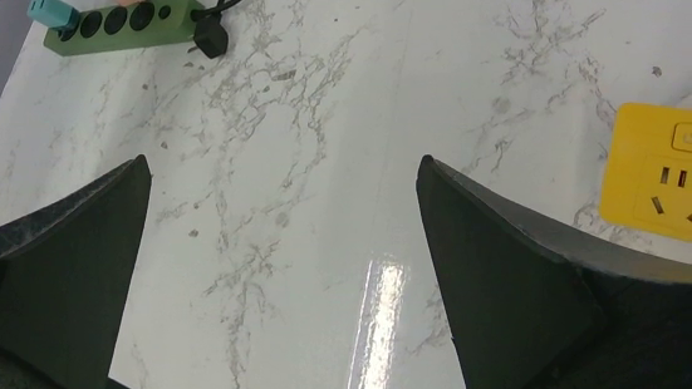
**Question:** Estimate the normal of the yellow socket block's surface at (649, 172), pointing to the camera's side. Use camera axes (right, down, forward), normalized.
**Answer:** (-0.47, 0.00, -0.88)

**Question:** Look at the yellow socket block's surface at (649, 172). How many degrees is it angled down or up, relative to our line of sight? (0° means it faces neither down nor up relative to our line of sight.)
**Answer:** 2 degrees up

